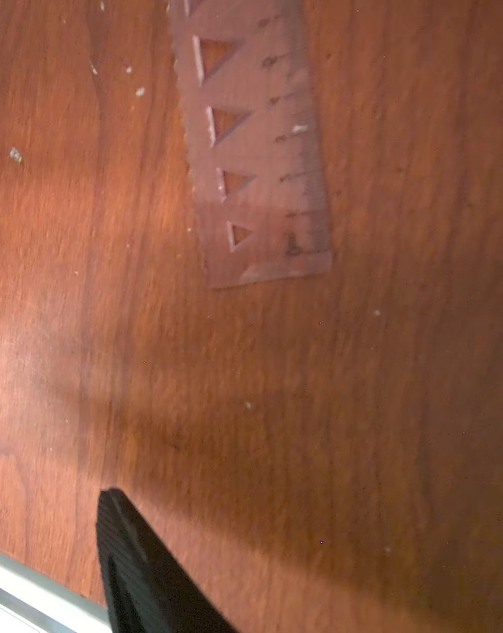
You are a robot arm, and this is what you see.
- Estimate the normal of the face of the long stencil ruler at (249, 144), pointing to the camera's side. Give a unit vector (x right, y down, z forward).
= (0.14, 0.11, -0.98)
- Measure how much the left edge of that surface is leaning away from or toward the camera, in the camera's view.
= 7° toward.
